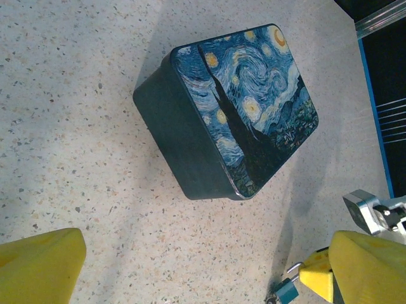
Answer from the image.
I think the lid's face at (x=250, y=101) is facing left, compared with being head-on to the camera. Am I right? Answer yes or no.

No.

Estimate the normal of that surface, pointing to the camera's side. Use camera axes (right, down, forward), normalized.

[0.61, -0.18, -0.77]

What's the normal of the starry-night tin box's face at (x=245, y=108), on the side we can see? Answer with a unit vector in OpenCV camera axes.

[0.61, -0.18, -0.77]

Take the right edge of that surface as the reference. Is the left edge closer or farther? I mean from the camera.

Closer.

